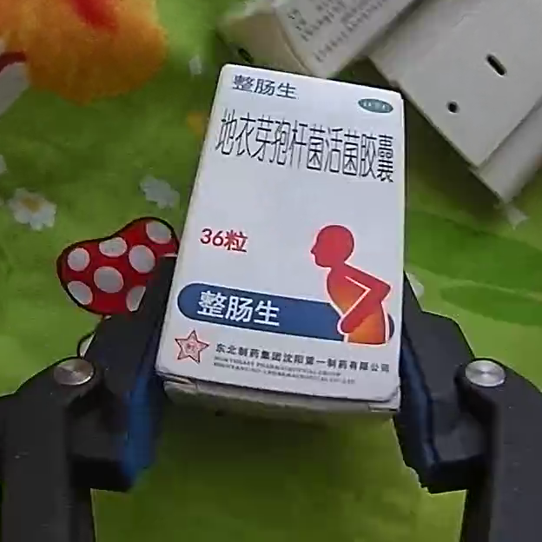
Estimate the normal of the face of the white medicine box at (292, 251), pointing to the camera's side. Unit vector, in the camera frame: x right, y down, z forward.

x=0.06, y=-0.33, z=-0.94

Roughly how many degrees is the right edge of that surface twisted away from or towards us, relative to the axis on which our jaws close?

away from us by 3 degrees

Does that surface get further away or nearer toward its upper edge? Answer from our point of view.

further away

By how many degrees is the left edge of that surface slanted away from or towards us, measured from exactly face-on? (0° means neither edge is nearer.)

towards us by 6 degrees

